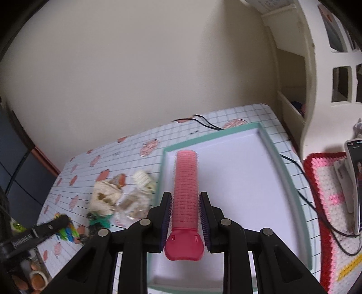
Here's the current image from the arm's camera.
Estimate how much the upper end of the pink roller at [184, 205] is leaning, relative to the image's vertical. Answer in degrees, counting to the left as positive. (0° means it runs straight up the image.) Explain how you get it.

Ends: upper [184, 150]; lower [185, 260]
Result: 0

